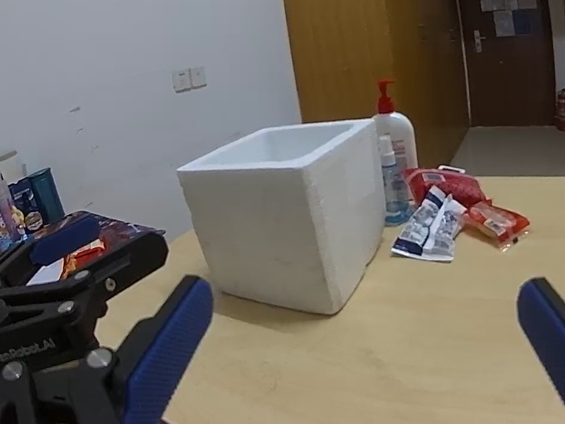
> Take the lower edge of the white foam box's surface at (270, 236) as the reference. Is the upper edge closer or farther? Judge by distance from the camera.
Closer
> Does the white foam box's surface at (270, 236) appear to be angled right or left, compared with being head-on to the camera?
Left
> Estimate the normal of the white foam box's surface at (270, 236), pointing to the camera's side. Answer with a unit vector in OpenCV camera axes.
[-0.53, 0.43, -0.73]
